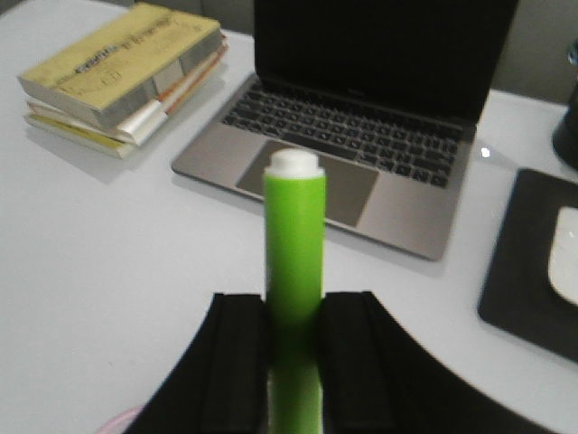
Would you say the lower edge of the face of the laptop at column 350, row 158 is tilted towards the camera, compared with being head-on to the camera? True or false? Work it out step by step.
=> Normal (right, down, forward): (-0.02, -0.63, -0.77)
Result: True.
